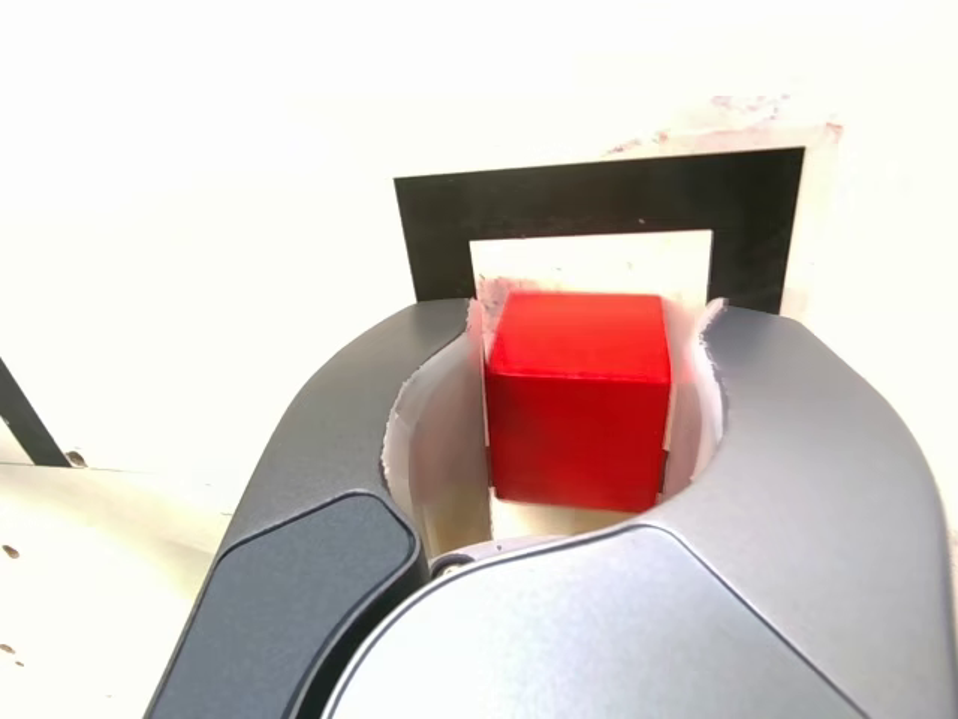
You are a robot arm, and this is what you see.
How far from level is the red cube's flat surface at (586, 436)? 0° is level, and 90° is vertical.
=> 3°.
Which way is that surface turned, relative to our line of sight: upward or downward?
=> Downward.
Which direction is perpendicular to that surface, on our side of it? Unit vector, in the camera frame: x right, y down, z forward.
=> [-0.22, 0.47, -0.85]
